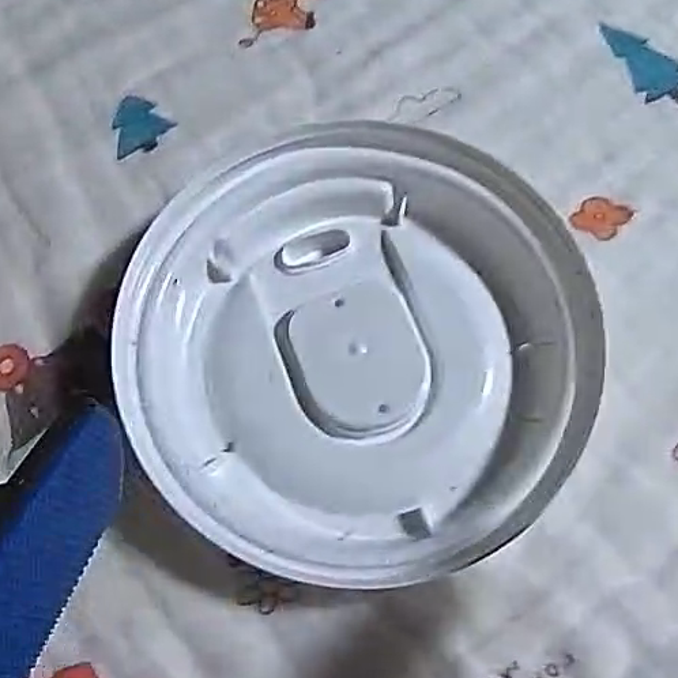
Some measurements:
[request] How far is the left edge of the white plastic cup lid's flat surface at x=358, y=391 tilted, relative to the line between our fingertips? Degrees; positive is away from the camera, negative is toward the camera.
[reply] -2
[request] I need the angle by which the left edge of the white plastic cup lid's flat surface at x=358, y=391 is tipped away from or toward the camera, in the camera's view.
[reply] away from the camera by 2 degrees
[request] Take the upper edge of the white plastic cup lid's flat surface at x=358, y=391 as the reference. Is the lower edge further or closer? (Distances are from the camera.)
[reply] closer
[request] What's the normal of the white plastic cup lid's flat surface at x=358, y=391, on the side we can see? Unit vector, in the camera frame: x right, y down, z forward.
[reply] [-0.05, -0.35, -0.94]
